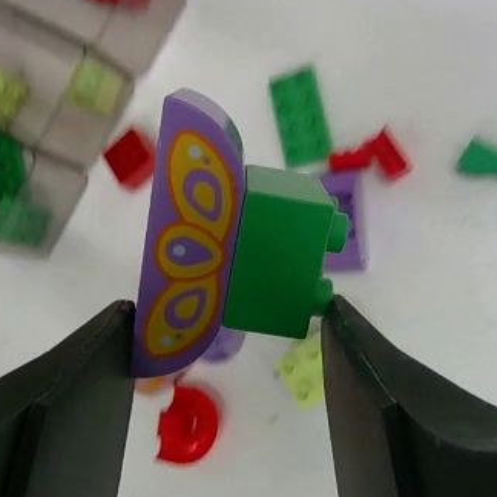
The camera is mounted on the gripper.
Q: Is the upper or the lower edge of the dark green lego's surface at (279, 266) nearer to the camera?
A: The upper edge
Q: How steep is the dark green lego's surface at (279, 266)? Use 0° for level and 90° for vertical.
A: 36 degrees
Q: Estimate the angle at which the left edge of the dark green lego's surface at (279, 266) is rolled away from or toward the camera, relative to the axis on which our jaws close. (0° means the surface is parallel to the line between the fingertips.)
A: 3 degrees toward the camera
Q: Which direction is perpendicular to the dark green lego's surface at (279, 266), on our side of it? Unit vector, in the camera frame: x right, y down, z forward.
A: [0.04, 0.33, -0.94]
